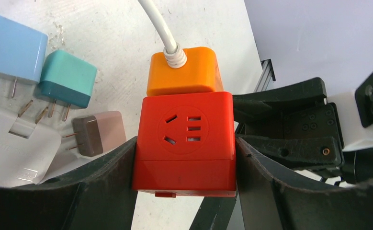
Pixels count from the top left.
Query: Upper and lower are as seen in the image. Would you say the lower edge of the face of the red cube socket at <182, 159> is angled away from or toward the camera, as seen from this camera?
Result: toward
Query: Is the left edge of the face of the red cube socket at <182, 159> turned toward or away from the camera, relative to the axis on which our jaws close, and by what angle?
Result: 5 degrees away
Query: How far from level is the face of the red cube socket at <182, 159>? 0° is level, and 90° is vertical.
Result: 62 degrees
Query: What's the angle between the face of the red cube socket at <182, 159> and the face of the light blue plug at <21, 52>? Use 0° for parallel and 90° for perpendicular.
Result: 62 degrees
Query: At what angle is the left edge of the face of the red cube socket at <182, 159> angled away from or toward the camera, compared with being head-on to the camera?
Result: 10 degrees away
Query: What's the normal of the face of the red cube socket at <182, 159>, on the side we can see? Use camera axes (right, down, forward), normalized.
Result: (-0.14, -0.36, -0.92)
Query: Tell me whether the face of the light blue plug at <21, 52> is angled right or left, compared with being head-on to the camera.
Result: right
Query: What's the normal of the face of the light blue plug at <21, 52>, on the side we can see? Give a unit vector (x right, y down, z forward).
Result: (0.78, -0.01, -0.63)
